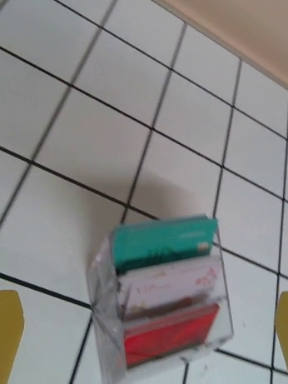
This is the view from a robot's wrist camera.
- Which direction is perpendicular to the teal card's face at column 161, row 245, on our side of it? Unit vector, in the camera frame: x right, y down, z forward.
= (0.46, 0.30, -0.84)
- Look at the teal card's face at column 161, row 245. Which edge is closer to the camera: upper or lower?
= Upper.
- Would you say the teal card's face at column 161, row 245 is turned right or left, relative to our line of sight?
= Right.
